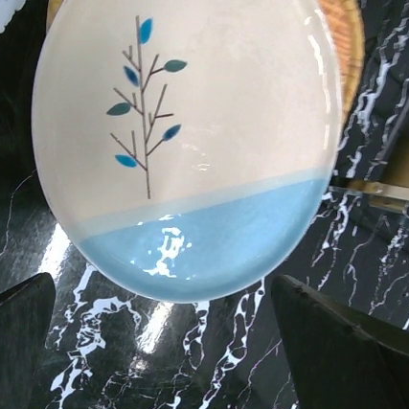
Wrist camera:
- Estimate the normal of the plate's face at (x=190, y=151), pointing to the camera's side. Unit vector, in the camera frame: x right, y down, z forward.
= x=0.53, y=0.20, z=-0.82
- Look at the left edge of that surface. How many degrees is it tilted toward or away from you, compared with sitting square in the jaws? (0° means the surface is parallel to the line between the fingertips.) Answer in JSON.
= {"direction": "toward", "degrees": 27}
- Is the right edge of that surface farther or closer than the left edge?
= farther
